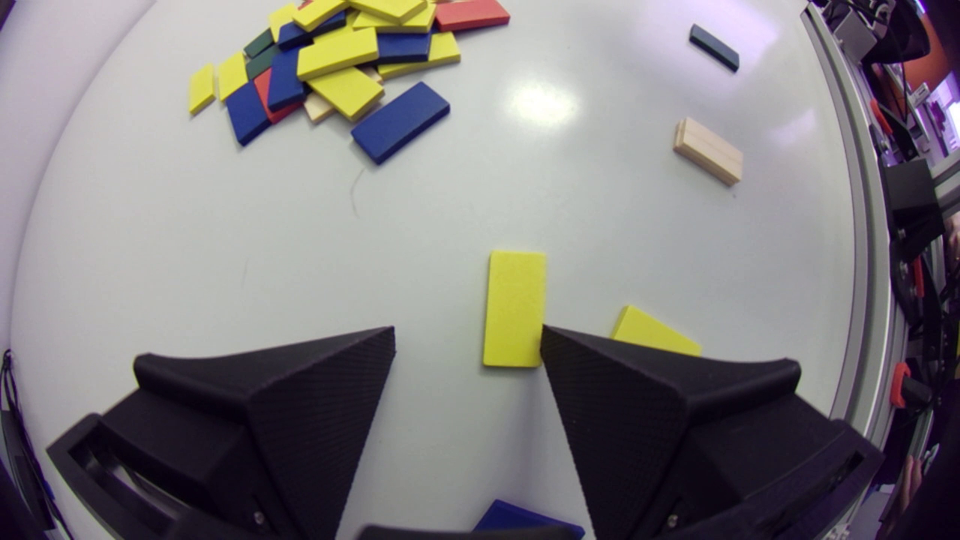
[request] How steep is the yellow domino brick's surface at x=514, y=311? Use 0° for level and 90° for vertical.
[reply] 1°
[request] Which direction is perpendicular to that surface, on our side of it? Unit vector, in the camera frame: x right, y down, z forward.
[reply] x=0.02, y=-0.17, z=-0.98
